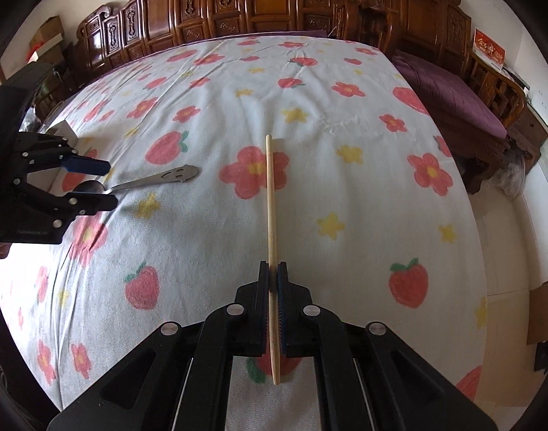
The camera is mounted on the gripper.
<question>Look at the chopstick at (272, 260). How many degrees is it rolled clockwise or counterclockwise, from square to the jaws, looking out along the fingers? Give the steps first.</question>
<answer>Ends: upper (269, 134); lower (275, 384)
Axis, lower to upper (right, down, forward): (-0.03, -0.88, 0.48)
Fingers: (-0.01, -0.25, 0.97)
Result: CCW by 2 degrees</answer>
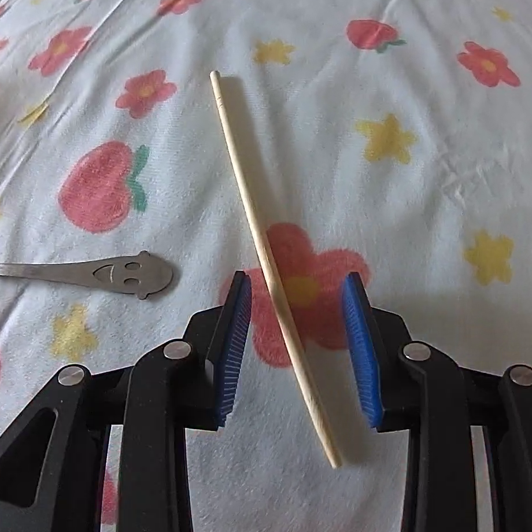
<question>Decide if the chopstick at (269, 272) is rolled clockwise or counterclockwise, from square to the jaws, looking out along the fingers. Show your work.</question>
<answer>Ends: upper (211, 71); lower (338, 467)
Axis, lower to upper (right, down, forward): (-0.28, -0.92, 0.28)
Fingers: (0.08, -0.44, 0.90)
Result: CCW</answer>
